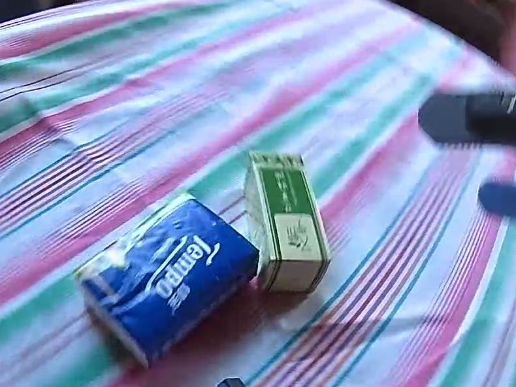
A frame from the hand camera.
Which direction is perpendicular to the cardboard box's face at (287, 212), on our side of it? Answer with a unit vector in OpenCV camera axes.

(0.20, -0.66, -0.72)

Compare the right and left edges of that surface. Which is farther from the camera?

The right edge

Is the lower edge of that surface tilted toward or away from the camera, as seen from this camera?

Toward the camera

